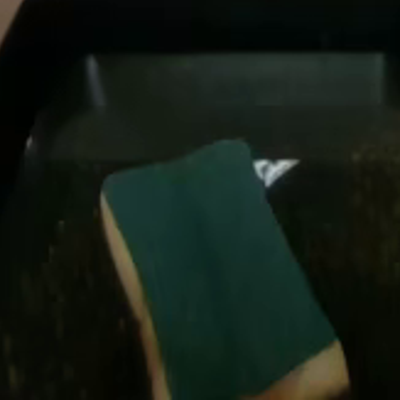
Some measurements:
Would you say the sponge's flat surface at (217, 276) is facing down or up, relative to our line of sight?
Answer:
Up
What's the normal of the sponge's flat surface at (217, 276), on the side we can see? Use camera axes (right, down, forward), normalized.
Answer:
[-0.07, -0.64, -0.77]
